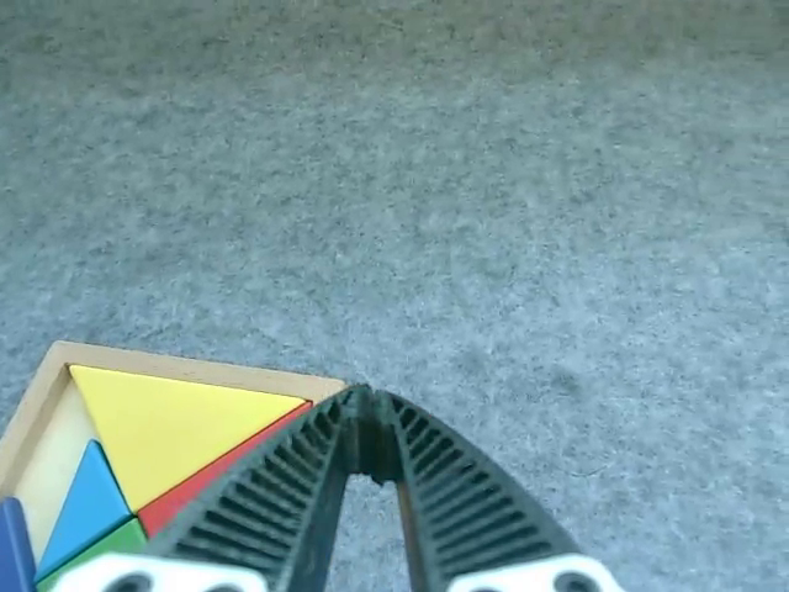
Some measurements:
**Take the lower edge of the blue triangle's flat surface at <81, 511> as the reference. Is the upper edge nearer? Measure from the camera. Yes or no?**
No.

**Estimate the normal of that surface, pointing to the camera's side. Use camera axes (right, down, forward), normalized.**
(-0.06, -0.51, -0.86)

